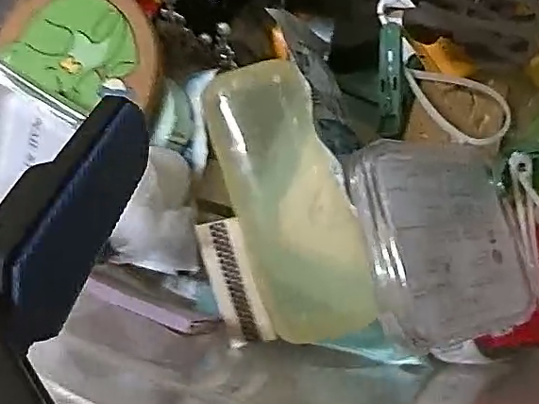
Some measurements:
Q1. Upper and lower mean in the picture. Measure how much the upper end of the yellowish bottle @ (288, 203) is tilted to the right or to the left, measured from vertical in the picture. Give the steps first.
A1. Ends: upper (251, 64); lower (332, 338)
Result: 17° left

